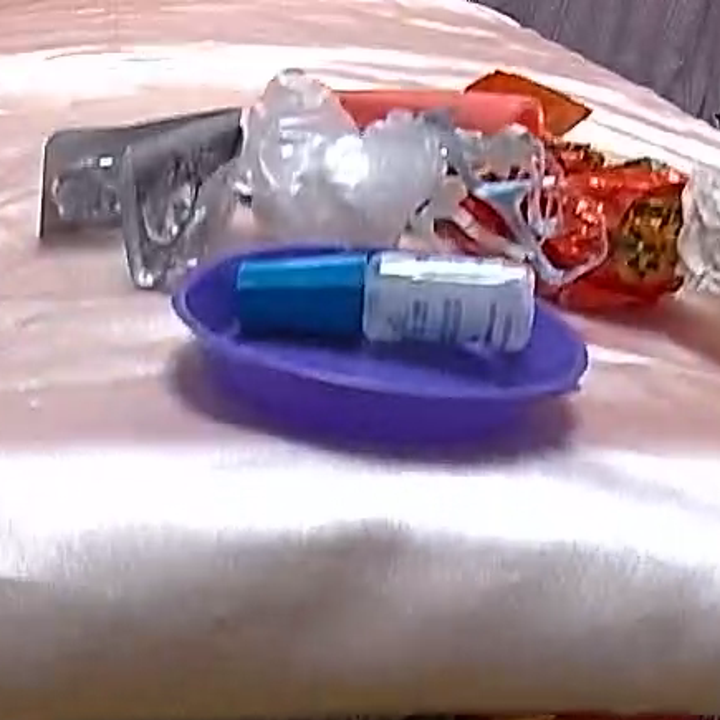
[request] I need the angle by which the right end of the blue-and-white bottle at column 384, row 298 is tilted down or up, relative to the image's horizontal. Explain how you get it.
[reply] Ends: right column 535, row 311; left column 233, row 295
Result: down by 3 deg
